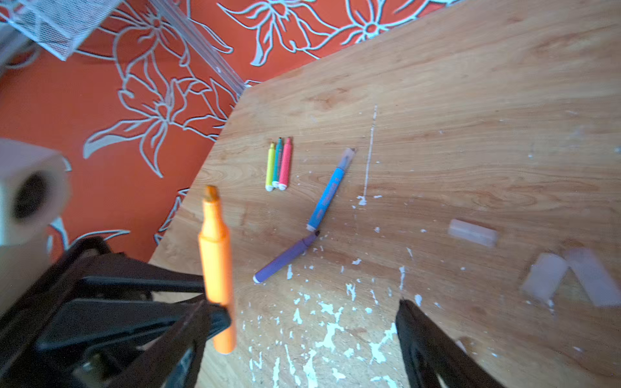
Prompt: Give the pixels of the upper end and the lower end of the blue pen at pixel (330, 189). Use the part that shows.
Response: (352, 147) and (310, 231)

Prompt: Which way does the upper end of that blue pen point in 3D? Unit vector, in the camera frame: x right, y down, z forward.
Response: x=0.48, y=-0.85, z=0.21

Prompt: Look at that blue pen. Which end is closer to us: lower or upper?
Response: The lower end.

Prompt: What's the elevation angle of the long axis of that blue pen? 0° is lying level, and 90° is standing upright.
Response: 1 degree.

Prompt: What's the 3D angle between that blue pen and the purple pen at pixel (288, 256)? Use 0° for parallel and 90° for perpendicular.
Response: 33 degrees.

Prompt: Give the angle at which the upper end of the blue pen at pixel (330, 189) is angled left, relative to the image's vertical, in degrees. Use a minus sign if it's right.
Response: -27

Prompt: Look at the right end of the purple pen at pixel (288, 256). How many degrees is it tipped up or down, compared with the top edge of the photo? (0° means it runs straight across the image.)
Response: Up by 37 degrees.

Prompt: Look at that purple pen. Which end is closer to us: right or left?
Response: The right end.

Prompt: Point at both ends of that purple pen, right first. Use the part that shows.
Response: (320, 232) and (254, 281)

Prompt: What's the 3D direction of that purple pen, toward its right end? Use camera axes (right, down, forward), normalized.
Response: x=0.79, y=-0.59, z=-0.17

